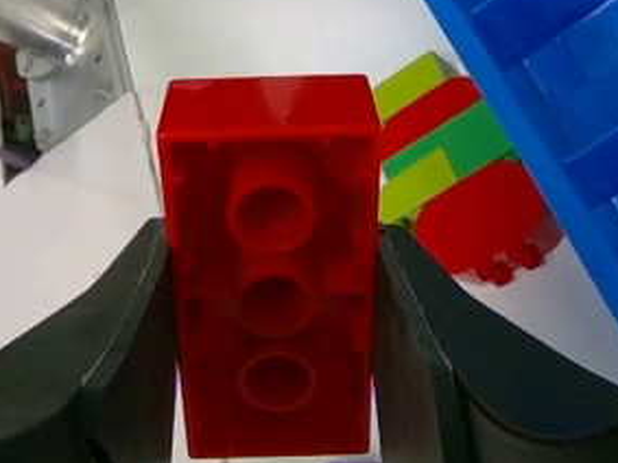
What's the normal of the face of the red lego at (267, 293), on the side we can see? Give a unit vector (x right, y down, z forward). x=0.06, y=0.52, z=-0.85
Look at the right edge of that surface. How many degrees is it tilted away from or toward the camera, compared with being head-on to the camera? Away from the camera by 1 deg
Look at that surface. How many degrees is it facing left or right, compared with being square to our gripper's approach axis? Right by 2 deg
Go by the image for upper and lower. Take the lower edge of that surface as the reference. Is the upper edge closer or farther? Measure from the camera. Closer
